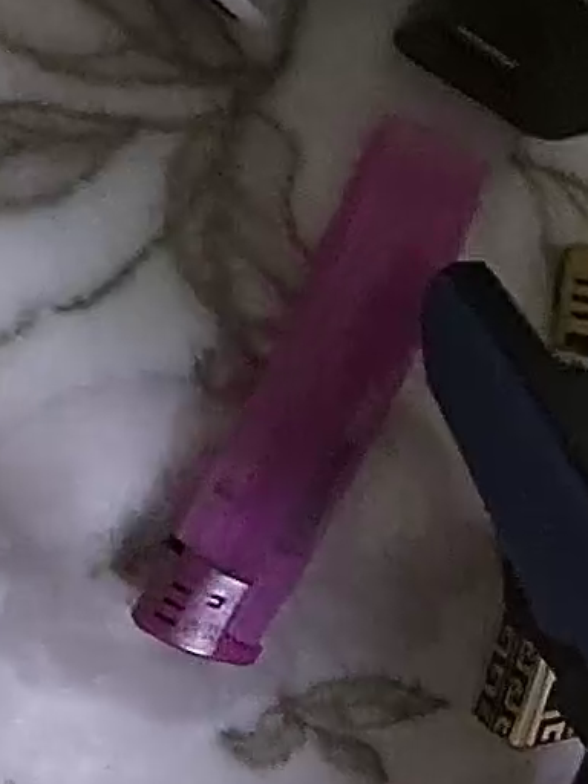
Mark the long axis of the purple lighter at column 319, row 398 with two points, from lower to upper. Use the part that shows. column 184, row 652 and column 435, row 132
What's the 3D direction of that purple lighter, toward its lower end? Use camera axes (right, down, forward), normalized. (-0.42, 0.91, 0.05)
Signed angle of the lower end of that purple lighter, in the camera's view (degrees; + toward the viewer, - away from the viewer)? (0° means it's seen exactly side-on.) -3
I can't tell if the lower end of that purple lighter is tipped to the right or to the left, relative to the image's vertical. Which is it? left
